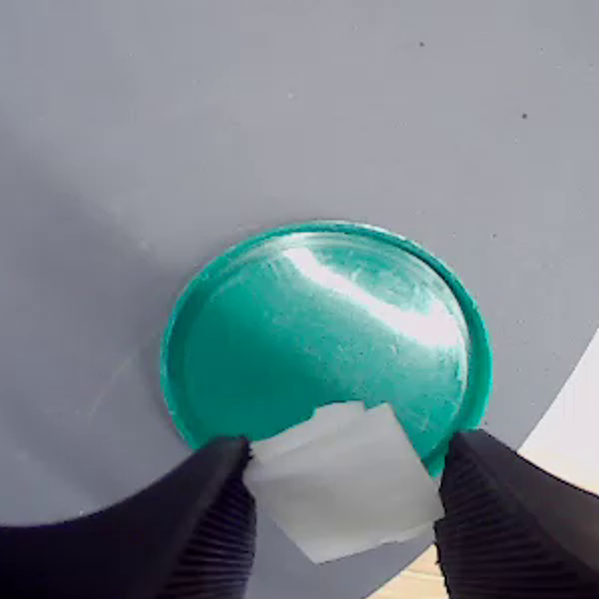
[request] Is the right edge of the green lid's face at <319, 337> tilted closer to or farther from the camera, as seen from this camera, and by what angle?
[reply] Farther from the camera by 2 deg
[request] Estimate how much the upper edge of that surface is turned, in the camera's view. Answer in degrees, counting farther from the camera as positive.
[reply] -12
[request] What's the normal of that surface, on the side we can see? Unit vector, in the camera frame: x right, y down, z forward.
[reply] [-0.01, 0.14, -0.99]
